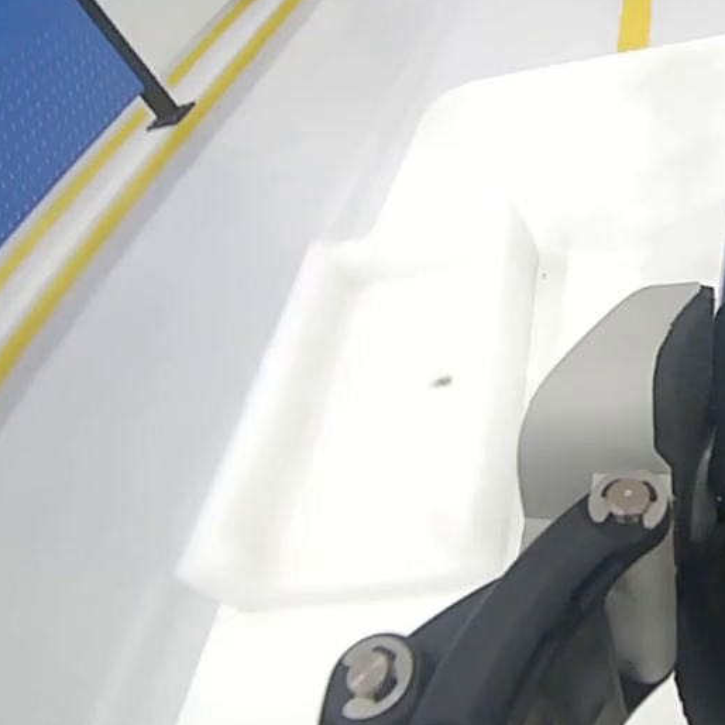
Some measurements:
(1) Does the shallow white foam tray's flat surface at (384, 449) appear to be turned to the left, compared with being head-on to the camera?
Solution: Yes
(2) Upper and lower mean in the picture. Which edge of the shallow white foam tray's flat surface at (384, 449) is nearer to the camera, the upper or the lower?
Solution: Lower
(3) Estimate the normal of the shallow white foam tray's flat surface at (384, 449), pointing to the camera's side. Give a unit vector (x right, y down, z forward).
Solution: x=-0.48, y=-0.60, z=-0.64
